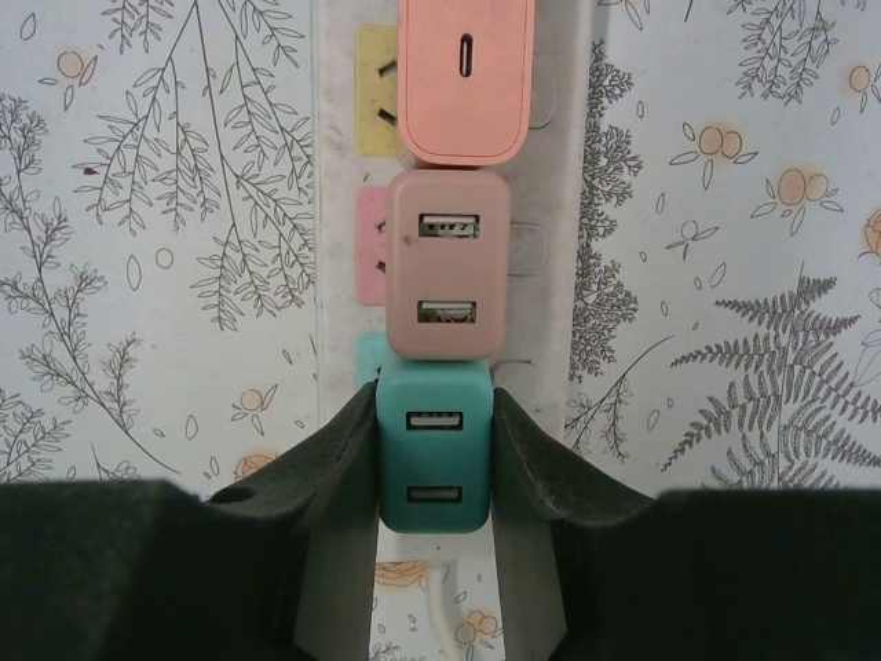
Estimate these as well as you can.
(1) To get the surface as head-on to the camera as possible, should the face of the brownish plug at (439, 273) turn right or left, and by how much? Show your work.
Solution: Normal (right, down, forward): [0.07, 0.17, -0.98]
Result: turn it left by 4°
